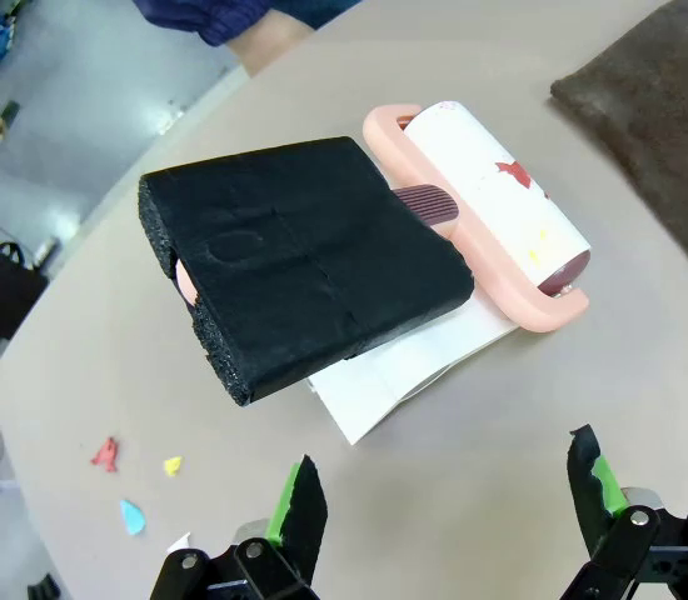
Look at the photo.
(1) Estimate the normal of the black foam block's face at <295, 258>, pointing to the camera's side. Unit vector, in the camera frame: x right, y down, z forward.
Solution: x=0.27, y=-0.51, z=-0.82
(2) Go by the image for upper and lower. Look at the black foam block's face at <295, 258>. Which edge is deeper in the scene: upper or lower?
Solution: Upper.
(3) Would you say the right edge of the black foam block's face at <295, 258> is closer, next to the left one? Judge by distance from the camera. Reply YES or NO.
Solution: NO
